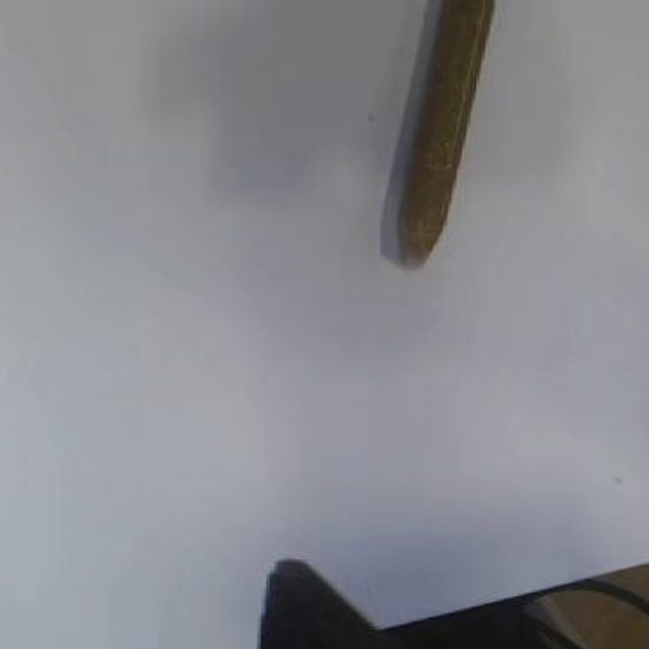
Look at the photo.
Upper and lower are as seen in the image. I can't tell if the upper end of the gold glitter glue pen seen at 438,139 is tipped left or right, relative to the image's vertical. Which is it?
Right
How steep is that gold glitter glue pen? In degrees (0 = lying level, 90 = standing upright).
2°
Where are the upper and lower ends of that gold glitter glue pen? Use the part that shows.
464,0 and 415,267
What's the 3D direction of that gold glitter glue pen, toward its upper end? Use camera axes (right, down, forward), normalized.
[0.15, -0.99, -0.03]
